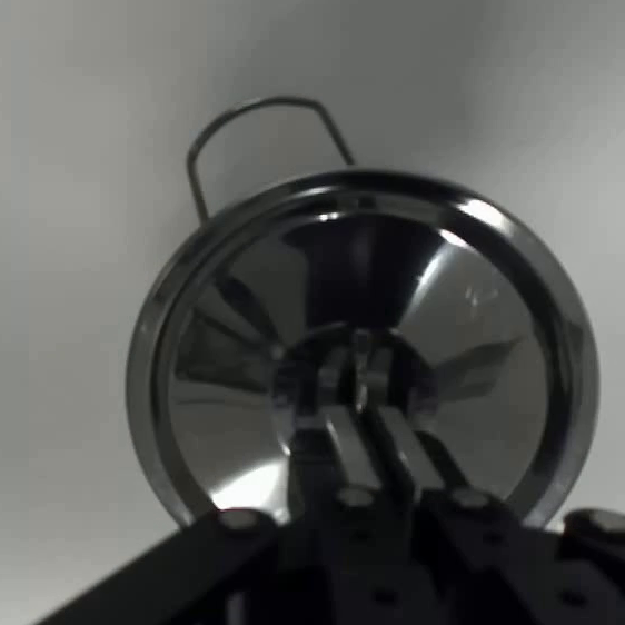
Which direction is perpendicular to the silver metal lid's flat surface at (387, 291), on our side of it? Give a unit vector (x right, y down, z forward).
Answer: [0.00, 0.17, -0.98]
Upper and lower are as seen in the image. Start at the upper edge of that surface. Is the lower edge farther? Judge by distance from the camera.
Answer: Yes
